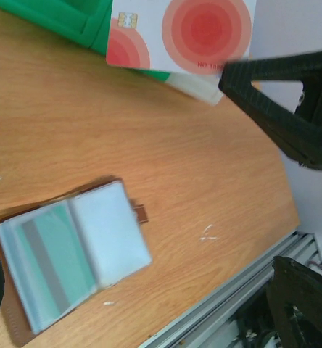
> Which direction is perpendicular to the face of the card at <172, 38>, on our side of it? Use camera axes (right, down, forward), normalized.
x=0.04, y=0.11, z=-0.99
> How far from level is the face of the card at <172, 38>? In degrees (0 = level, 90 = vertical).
48 deg.
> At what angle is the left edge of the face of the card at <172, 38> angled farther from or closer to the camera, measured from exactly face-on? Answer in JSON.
{"direction": "closer", "degrees": 5}
